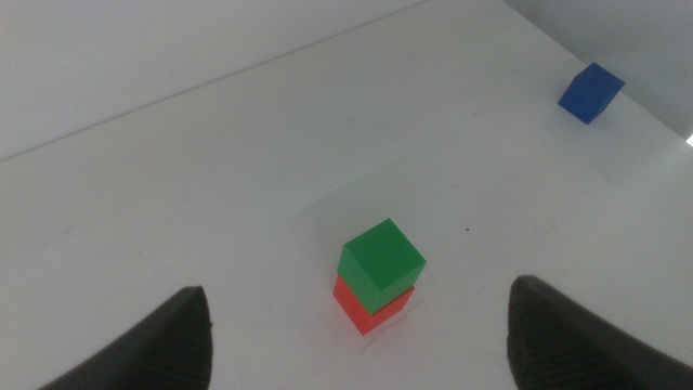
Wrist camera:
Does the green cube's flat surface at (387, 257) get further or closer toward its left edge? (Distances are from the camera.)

closer

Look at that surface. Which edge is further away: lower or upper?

the upper edge

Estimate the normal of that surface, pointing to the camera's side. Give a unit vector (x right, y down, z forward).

(0.09, -0.53, -0.84)

